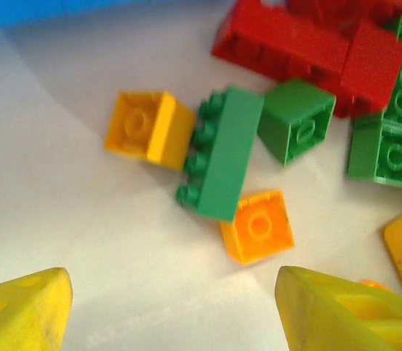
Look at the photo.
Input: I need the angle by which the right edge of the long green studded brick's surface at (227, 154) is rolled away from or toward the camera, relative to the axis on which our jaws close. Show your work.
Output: Normal (right, down, forward): (0.26, 0.01, -0.97)
Line between the fingertips: (1.00, -0.02, 0.10)
Result: Away by 9°
